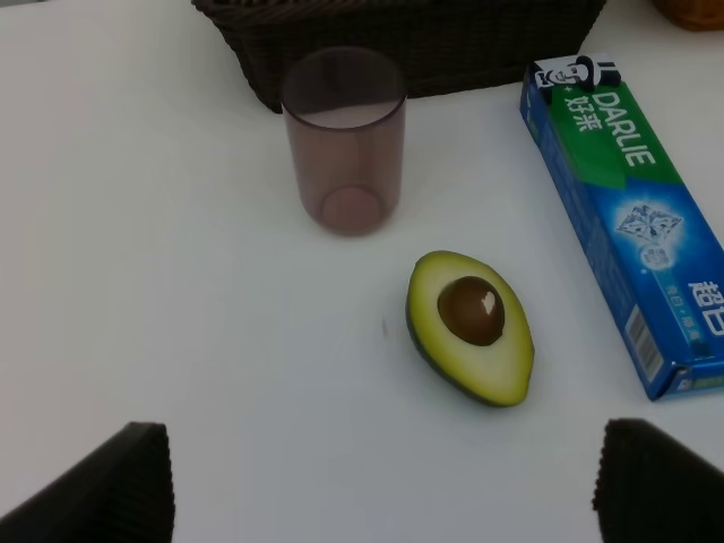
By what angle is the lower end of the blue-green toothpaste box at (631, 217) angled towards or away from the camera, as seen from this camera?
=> 33 degrees towards
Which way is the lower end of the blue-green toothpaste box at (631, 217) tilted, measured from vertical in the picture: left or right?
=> Right
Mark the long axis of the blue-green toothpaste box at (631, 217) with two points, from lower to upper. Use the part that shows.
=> (709, 391) and (557, 51)
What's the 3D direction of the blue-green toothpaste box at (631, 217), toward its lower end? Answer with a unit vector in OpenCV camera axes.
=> x=0.14, y=0.83, z=-0.55
